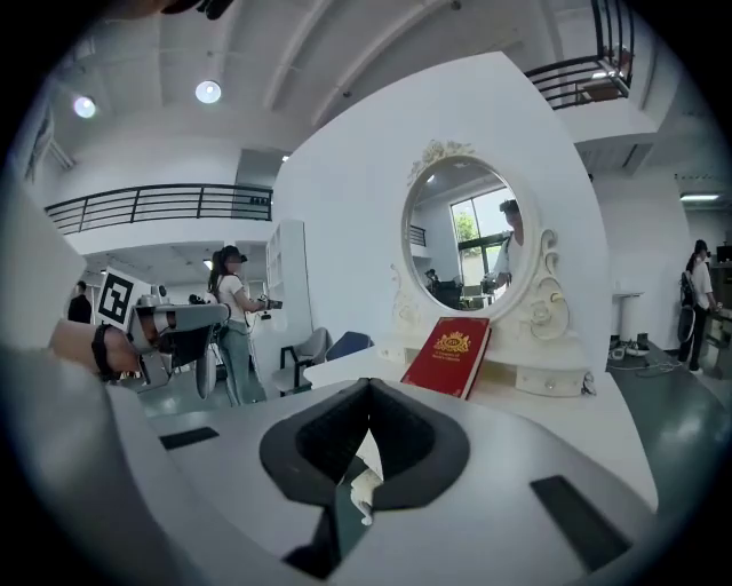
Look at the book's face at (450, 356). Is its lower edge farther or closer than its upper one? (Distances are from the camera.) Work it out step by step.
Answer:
Normal (right, down, forward): [-0.53, -0.80, -0.28]
Result: closer
